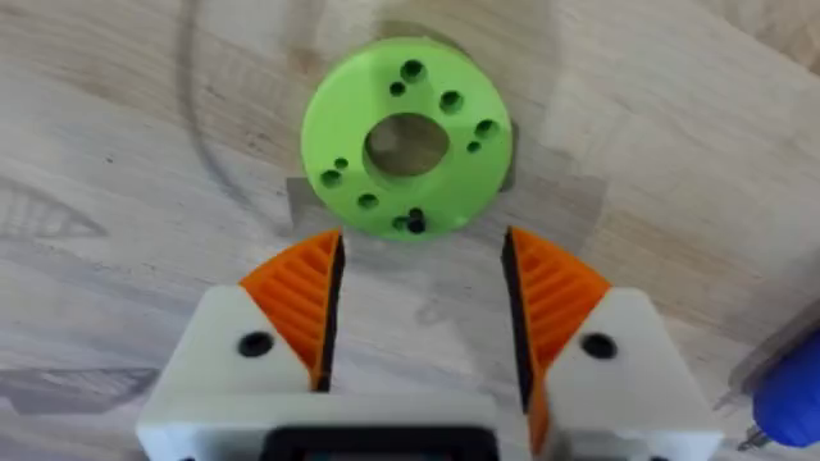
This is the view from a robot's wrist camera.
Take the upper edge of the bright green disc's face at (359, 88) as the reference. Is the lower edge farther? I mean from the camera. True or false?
true
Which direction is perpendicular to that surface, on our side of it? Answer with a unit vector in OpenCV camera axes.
(0.01, 0.54, -0.84)
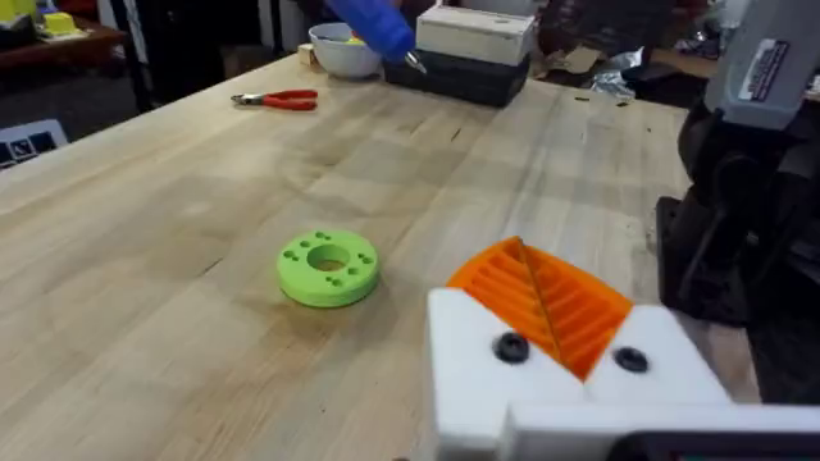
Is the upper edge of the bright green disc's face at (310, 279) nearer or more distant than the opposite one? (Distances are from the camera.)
more distant
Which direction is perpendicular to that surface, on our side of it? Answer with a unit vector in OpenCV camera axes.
(0.07, -0.80, -0.59)
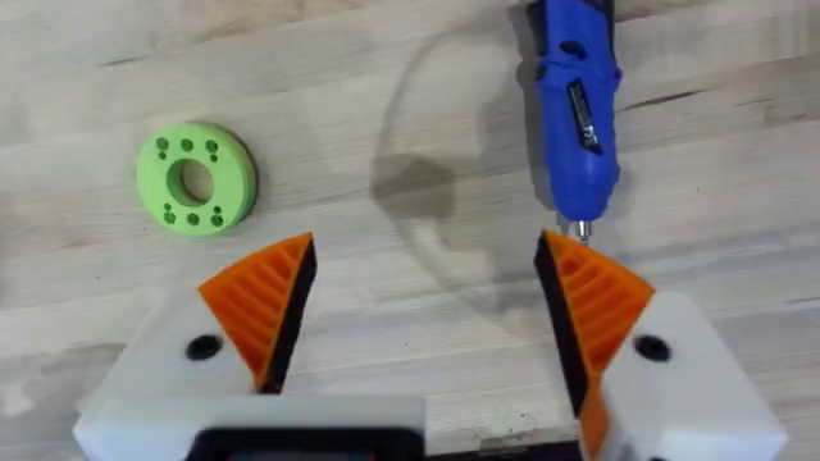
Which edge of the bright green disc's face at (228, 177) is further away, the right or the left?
left
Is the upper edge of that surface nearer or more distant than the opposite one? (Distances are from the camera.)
nearer
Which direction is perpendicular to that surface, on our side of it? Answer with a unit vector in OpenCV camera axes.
(-0.10, 0.26, -0.96)
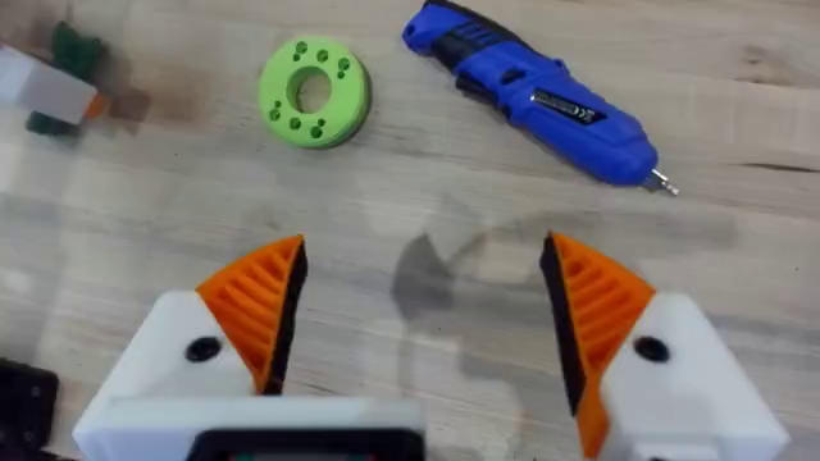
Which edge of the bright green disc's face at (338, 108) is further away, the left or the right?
left
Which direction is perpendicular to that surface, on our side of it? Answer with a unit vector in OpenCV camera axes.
(-0.17, -0.01, -0.98)
